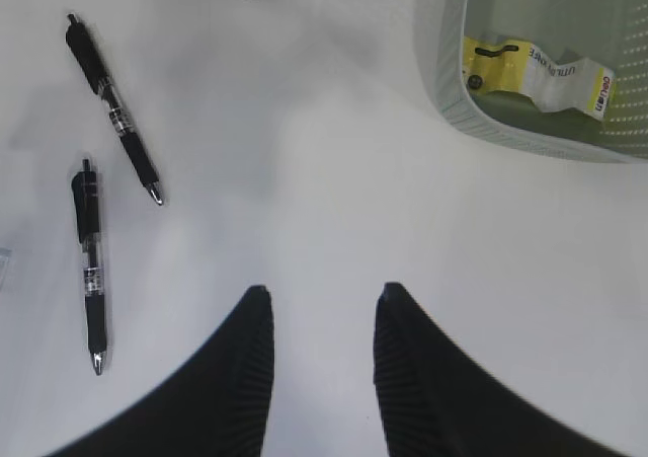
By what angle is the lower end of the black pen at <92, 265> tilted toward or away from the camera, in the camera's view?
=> Away by 2 degrees.
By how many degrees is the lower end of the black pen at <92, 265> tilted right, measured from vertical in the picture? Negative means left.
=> 4
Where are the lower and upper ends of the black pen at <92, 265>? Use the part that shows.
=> <100, 374> and <83, 159>
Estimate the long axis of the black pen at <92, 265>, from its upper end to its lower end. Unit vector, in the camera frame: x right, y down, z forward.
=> (0.10, 0.99, 0.01)
